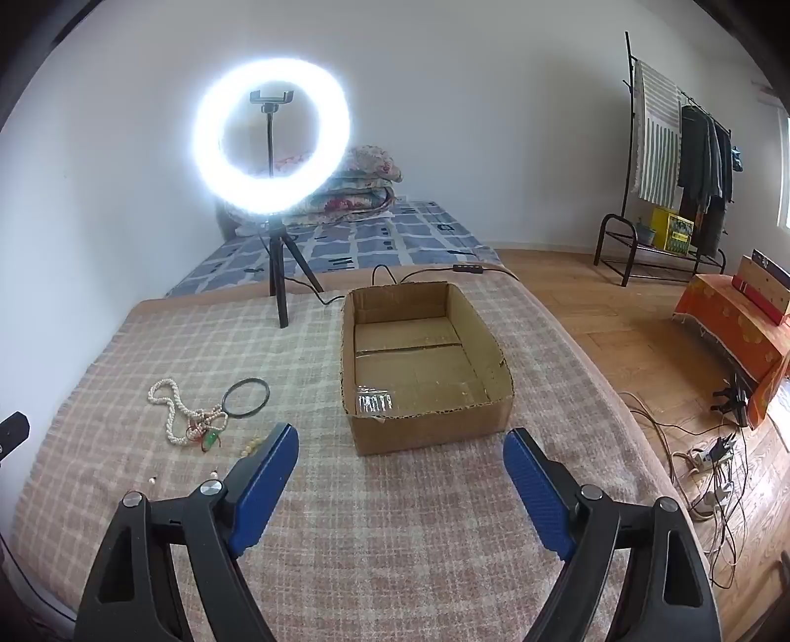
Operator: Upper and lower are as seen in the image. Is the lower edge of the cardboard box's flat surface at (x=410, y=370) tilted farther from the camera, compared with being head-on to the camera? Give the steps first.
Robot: Normal (right, down, forward): x=-0.04, y=-0.85, z=-0.53
Result: No.
